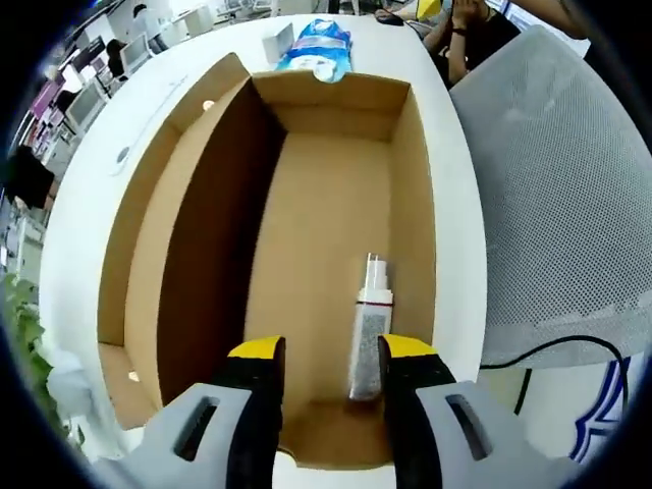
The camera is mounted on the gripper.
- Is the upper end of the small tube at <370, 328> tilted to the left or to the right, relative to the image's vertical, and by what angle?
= To the right by 8°
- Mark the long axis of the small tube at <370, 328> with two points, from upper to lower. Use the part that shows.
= <379, 253> and <357, 401>
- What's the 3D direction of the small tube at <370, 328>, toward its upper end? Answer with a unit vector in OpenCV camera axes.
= (0.16, -0.94, 0.30)
